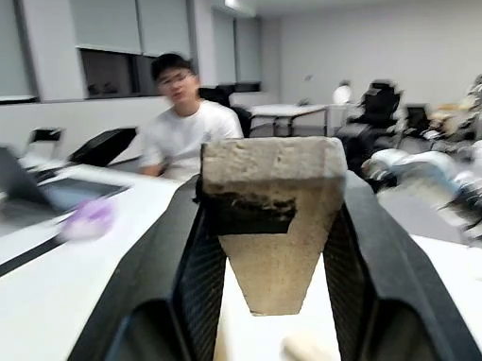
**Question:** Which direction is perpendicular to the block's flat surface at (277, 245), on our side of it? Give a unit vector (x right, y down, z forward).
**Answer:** (-0.02, 0.79, -0.62)

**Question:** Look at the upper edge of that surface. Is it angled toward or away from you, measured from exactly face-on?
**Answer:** Toward.

